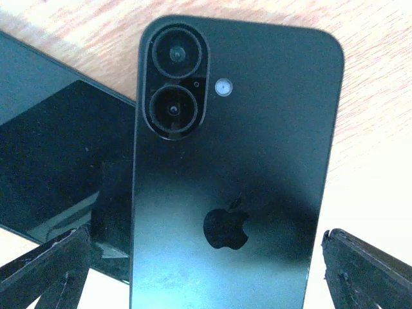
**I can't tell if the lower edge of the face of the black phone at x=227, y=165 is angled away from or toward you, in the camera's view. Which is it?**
Away

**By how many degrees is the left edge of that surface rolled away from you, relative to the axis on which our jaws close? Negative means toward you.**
-3

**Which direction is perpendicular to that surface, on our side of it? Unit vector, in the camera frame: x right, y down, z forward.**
(0.05, 0.17, -0.98)

